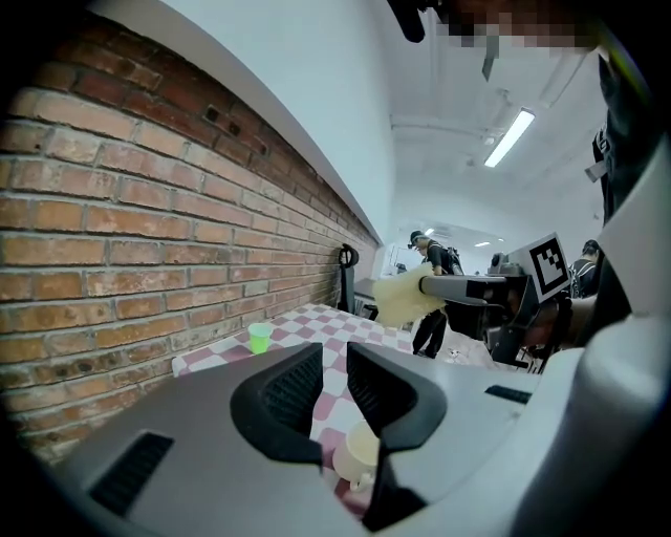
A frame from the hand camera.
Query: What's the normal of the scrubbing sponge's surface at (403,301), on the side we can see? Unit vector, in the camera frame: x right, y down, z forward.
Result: x=-0.34, y=-0.25, z=-0.91
